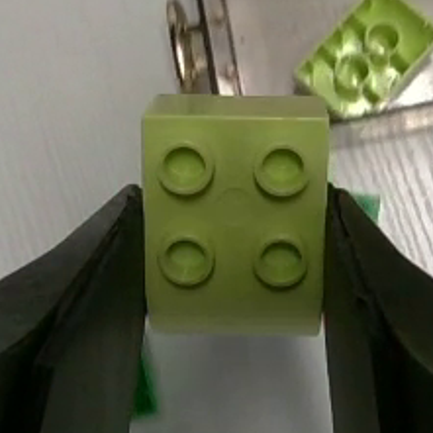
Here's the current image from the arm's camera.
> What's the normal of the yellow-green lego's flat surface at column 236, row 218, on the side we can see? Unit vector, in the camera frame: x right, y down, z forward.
(-0.09, 0.31, -0.95)
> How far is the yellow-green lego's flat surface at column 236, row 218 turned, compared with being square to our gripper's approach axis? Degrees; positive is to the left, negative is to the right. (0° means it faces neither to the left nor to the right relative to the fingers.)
1
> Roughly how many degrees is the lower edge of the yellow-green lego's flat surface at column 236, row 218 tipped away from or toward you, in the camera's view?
18° away from me.
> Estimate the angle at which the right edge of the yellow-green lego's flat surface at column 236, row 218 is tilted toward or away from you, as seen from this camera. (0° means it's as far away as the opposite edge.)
4° toward me.
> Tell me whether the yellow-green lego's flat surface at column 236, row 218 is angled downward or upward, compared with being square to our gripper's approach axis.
Upward.
